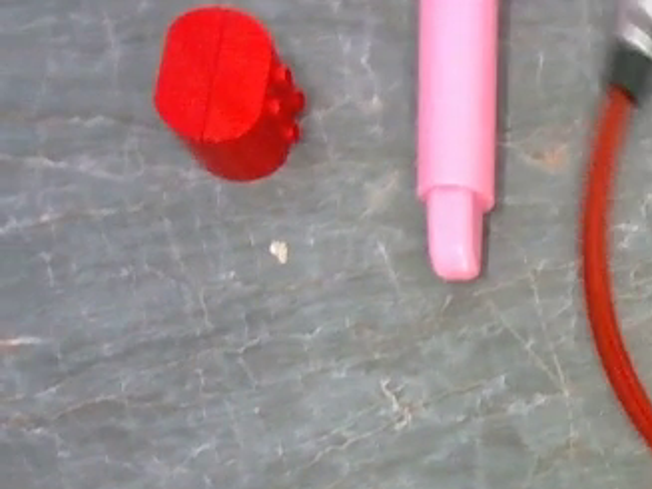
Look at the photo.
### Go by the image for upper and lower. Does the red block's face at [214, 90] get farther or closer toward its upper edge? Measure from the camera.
farther

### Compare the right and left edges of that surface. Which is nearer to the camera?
right

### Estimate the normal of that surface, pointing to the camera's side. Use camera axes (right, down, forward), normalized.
[-0.25, -0.41, -0.87]

